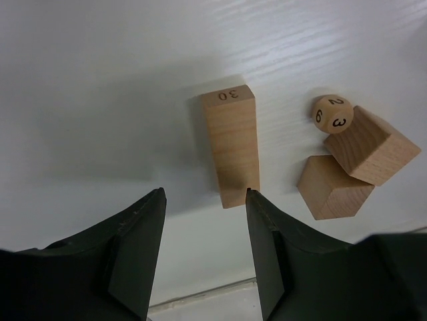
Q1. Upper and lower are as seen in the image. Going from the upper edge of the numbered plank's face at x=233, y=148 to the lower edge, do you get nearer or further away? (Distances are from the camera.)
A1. Further away.

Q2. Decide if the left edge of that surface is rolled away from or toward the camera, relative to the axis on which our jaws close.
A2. Toward.

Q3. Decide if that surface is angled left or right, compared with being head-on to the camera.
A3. Right.

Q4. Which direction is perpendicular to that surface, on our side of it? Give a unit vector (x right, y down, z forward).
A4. [0.15, 0.64, -0.75]

